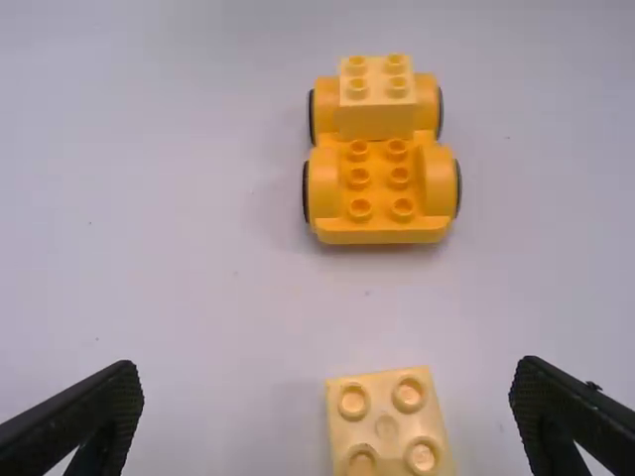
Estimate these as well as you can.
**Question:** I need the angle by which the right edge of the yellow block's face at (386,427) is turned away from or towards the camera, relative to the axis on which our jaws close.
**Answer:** 5° towards

